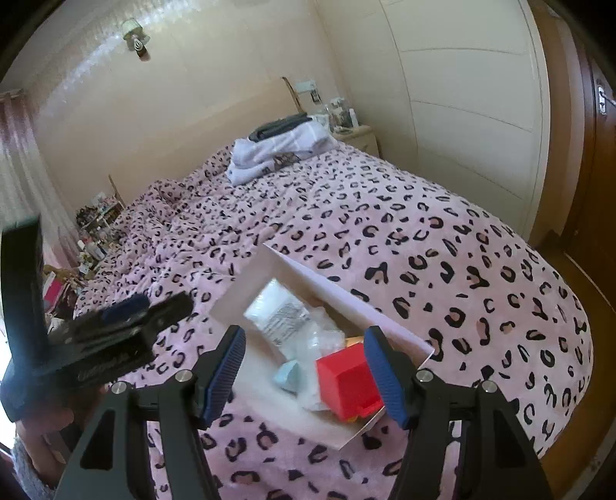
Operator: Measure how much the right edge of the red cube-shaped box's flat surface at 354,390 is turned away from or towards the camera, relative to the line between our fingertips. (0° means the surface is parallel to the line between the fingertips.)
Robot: 20° away.
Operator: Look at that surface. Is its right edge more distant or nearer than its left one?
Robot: More distant.
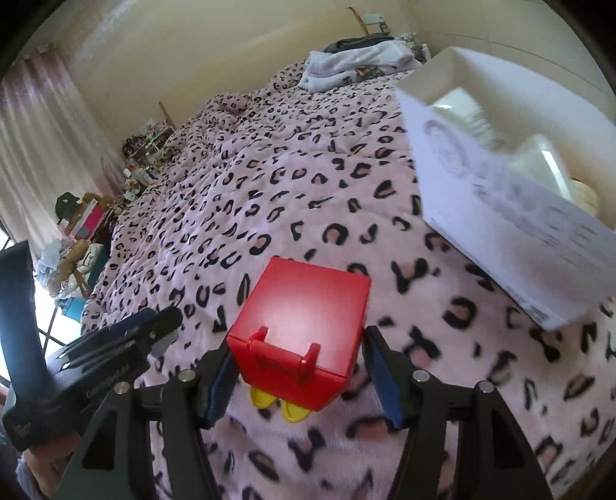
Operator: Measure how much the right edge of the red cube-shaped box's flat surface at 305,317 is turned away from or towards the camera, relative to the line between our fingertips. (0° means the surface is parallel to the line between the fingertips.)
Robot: 7° towards.
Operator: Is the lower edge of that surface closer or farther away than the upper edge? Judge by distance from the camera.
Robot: Closer.
